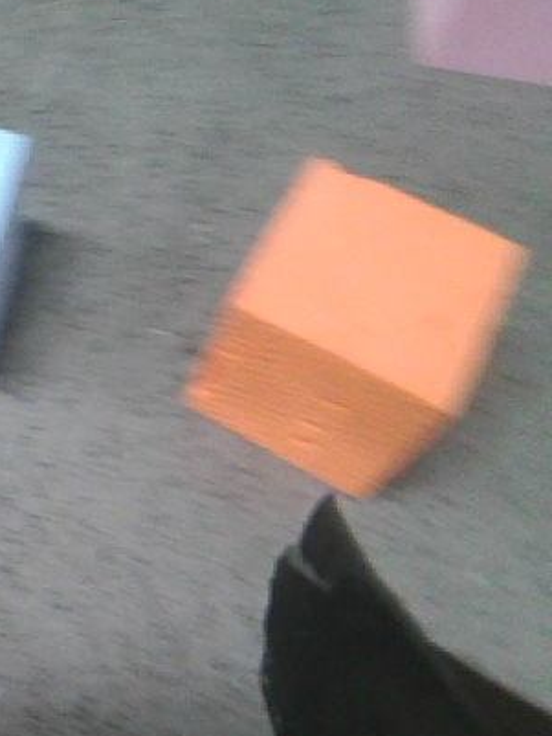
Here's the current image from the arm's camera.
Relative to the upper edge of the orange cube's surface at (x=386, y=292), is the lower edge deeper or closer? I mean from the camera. closer
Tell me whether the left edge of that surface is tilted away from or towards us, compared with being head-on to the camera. towards
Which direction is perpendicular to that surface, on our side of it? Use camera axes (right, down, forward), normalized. [0.31, -0.48, -0.82]
